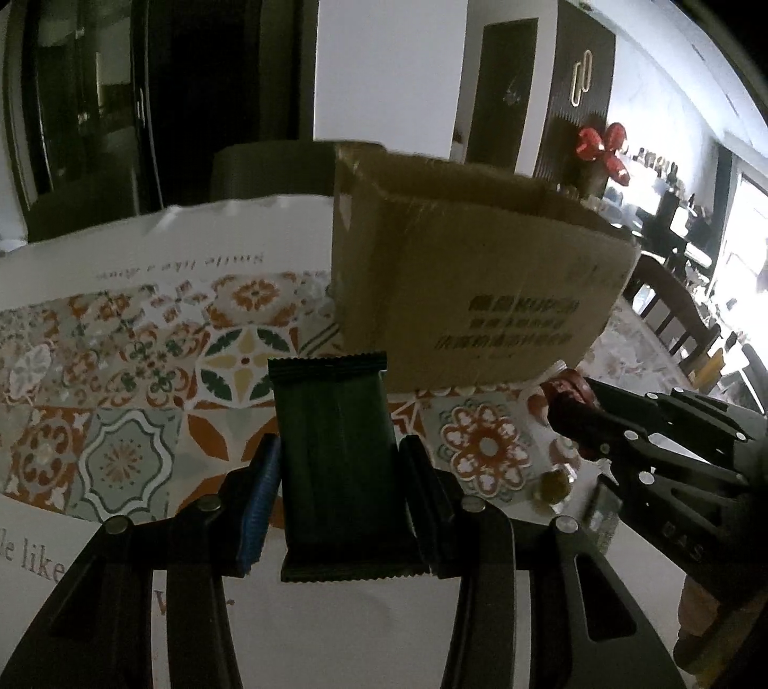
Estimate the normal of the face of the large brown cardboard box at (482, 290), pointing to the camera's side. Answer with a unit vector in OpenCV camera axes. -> (0.20, 0.70, -0.68)
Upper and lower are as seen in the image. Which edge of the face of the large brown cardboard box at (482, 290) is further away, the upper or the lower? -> lower
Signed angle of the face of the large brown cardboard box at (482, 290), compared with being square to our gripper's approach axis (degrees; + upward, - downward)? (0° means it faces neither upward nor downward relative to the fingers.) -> -32
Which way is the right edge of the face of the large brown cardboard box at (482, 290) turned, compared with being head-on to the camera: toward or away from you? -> away
